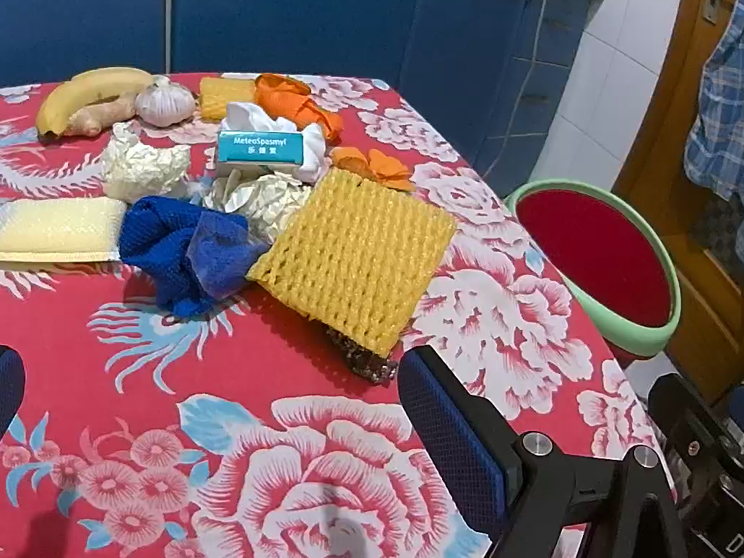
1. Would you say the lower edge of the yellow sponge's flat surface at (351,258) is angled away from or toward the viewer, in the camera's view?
toward
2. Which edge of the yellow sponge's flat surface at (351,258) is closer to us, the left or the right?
right
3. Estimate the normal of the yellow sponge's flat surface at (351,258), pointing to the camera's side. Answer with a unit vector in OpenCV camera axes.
[-0.16, -0.37, -0.92]
